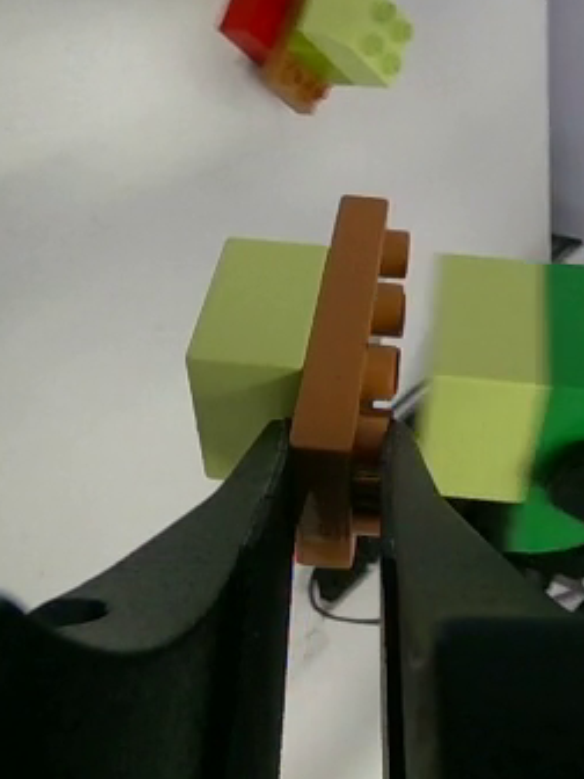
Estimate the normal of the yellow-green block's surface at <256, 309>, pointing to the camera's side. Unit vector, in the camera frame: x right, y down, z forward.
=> [-0.08, -0.65, -0.76]
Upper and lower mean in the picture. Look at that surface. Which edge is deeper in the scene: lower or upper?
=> Upper.
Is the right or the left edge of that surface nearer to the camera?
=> Right.
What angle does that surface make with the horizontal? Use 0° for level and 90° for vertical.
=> 77 degrees.
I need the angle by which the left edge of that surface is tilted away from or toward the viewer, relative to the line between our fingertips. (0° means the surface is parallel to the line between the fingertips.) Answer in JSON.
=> {"direction": "away", "degrees": 1}
